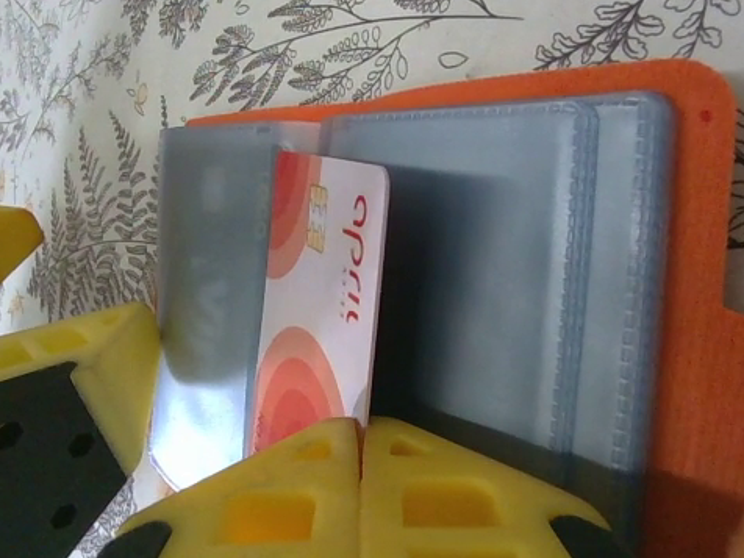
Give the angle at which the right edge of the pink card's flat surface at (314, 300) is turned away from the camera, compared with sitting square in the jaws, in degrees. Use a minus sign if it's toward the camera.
-60
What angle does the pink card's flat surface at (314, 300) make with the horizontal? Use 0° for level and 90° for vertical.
14°
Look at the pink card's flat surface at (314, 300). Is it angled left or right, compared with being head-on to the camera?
left
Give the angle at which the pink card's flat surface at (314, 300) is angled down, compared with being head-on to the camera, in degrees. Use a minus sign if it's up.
3
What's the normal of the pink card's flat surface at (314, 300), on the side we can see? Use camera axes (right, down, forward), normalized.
x=-0.85, y=0.01, z=-0.52
